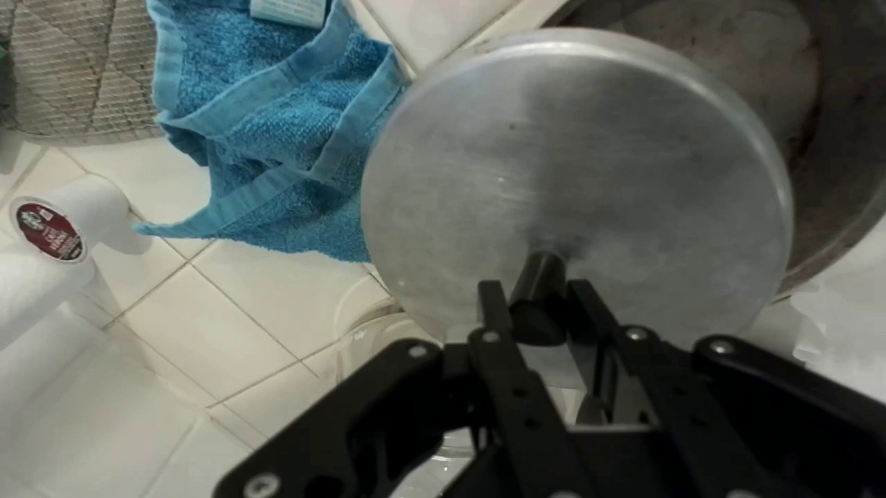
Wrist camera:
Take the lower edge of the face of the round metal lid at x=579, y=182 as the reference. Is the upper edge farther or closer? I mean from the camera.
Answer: closer
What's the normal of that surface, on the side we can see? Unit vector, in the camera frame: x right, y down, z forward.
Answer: (-0.30, 0.56, -0.77)
